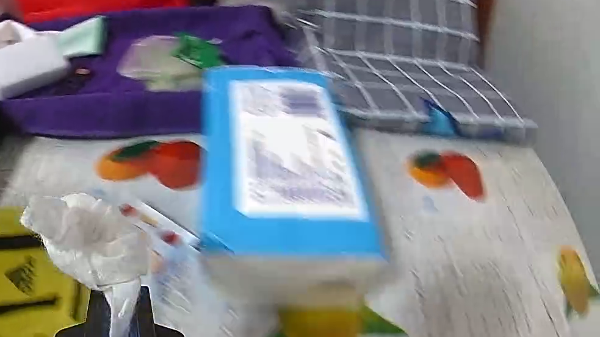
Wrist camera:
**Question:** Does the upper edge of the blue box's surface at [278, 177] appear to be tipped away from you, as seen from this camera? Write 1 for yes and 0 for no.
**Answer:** 1

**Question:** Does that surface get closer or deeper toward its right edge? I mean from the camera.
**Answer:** deeper

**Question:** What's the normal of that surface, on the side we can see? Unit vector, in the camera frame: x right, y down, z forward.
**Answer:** (0.15, -0.71, -0.69)

